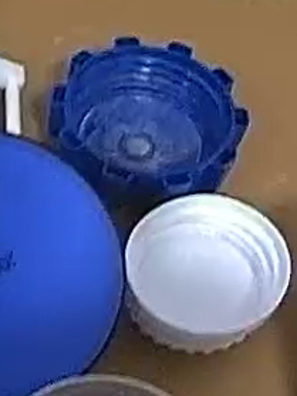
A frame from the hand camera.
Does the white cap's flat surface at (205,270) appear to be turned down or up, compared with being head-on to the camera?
up

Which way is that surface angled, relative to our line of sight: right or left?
right

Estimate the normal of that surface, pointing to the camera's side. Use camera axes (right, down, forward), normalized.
[0.21, -0.50, -0.84]

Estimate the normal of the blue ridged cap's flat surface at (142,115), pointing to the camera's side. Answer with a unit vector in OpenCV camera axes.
[0.20, -0.55, -0.81]

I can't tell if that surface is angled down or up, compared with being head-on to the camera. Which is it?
up

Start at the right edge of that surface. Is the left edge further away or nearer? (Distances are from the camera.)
nearer

